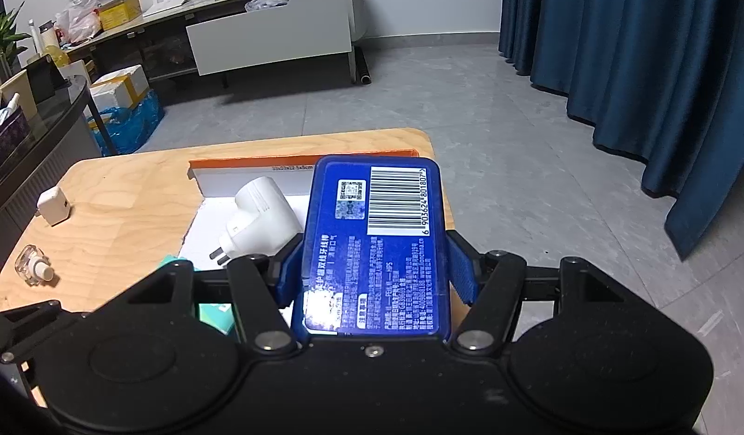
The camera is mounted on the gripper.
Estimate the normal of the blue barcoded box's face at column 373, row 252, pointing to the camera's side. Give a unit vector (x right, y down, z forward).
x=-0.01, y=-0.54, z=-0.84

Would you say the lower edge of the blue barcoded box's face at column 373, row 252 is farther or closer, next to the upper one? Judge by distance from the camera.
closer

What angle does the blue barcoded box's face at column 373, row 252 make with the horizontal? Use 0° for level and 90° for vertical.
10 deg

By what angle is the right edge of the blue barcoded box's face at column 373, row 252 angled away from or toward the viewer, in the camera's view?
0 deg

